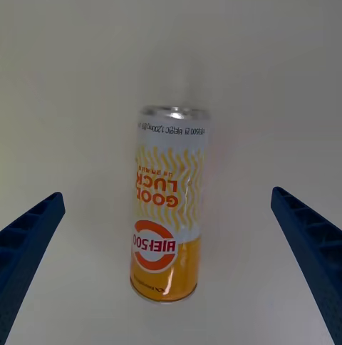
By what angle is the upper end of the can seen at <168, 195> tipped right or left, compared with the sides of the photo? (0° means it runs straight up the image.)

3 degrees right.

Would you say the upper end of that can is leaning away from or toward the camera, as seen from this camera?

Toward.

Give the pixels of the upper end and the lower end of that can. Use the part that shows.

<172, 106> and <163, 301>

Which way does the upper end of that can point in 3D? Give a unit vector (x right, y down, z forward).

[0.05, -0.95, -0.30]

